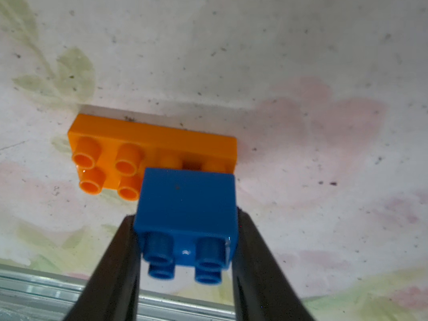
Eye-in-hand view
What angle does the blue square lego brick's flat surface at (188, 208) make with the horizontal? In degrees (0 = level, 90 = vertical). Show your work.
Normal (right, down, forward): [0.05, -0.54, -0.84]
Up: [-0.06, 0.79, -0.62]
Result: 85°
